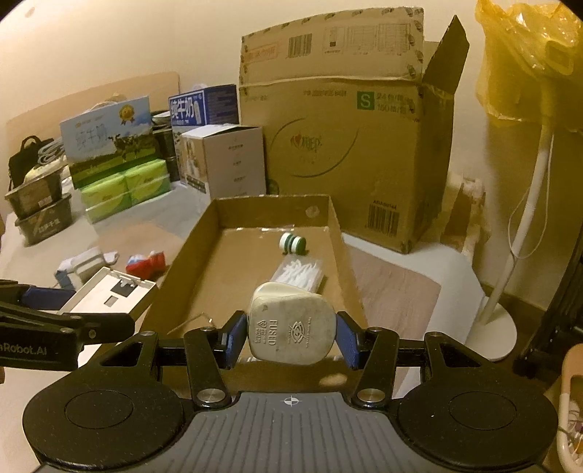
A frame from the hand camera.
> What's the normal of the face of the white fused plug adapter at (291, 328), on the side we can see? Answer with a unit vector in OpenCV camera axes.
(0.04, -0.06, -1.00)
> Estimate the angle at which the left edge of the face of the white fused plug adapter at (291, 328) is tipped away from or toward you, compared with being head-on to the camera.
3° toward
